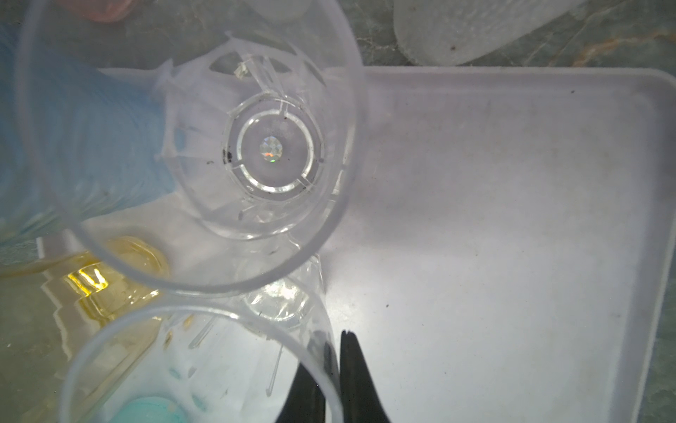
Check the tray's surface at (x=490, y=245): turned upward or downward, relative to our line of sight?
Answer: Down
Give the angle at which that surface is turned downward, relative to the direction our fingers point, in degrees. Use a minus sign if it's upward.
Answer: -18
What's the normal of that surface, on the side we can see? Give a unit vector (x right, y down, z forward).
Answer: x=0.03, y=0.15, z=-0.99
